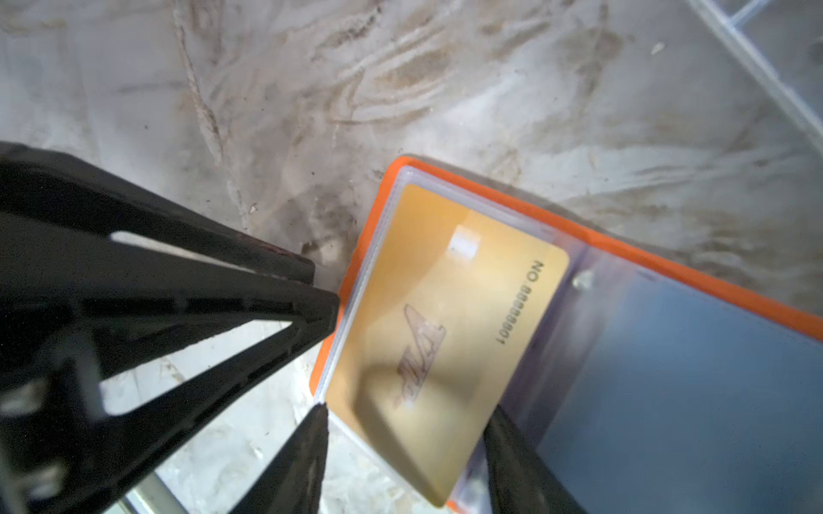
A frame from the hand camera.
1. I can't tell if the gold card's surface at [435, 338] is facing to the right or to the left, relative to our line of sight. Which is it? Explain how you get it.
Normal (right, down, forward): [-0.41, 0.01, -0.91]
Result: to the left
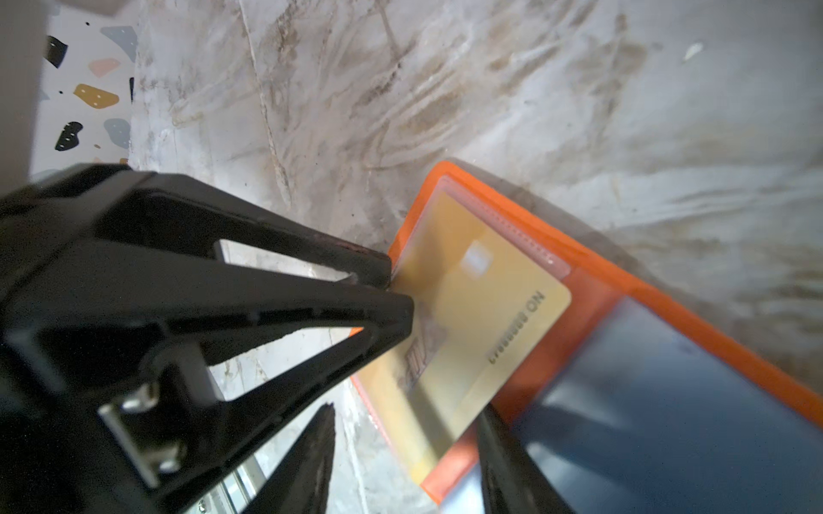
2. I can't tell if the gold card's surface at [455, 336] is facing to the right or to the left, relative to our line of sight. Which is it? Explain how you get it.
Normal (right, down, forward): [-0.64, -0.07, -0.77]
Result: to the left
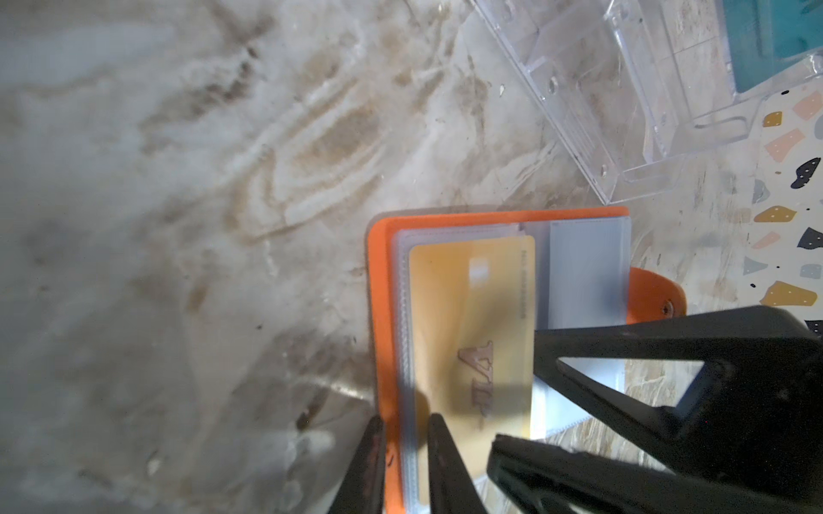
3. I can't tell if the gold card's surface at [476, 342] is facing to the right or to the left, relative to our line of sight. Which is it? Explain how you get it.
Normal (right, down, forward): [0.44, 0.08, -0.89]
Result: to the right
